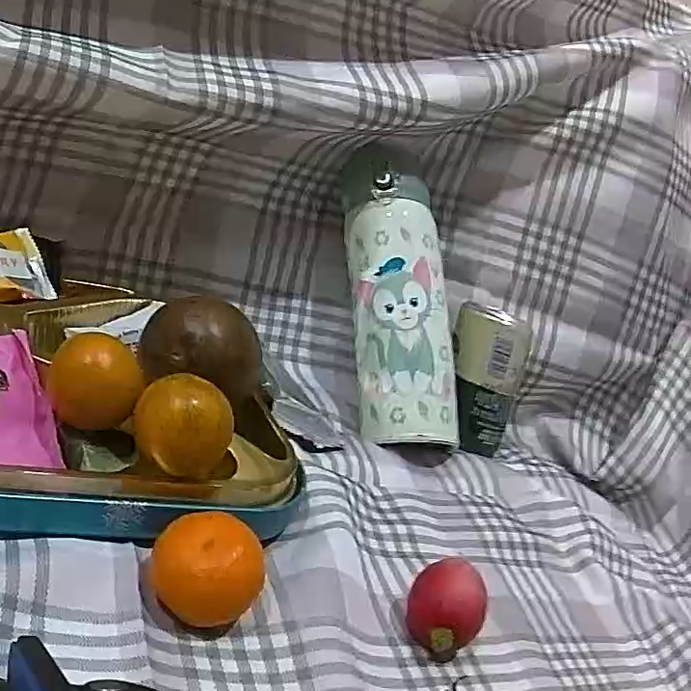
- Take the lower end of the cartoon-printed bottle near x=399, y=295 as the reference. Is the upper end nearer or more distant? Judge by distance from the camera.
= more distant
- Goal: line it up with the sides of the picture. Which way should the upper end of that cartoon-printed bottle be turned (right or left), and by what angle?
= turn it right by 6 deg
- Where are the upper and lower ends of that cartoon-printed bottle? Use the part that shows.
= x=376, y=145 and x=407, y=447
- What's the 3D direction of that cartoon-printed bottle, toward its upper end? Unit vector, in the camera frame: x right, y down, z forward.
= [-0.03, -0.96, 0.27]
